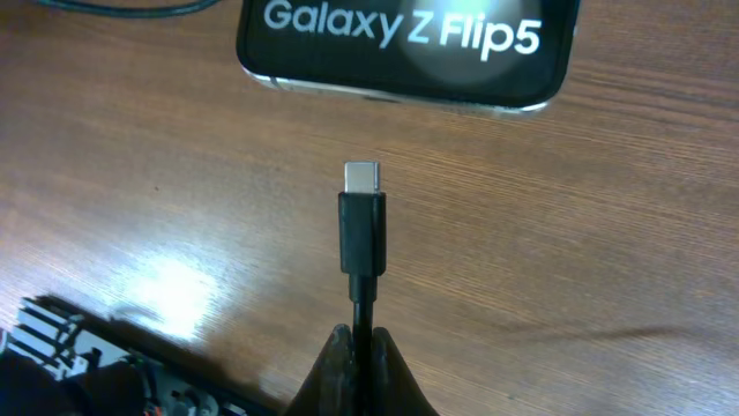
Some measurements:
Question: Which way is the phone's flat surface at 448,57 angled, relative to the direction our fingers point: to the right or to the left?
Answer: to the left

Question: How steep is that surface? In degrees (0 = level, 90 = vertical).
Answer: 8 degrees

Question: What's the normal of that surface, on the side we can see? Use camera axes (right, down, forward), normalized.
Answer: x=-0.20, y=-0.01, z=-0.98

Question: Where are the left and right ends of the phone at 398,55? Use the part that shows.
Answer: 236,47 and 568,64

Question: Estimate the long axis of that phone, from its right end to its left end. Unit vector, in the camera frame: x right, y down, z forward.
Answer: x=-0.97, y=-0.13, z=0.18

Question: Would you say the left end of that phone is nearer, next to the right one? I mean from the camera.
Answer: nope

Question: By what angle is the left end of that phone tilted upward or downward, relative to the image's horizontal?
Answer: upward by 3 degrees

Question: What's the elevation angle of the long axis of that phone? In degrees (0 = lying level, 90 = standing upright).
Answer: 7 degrees

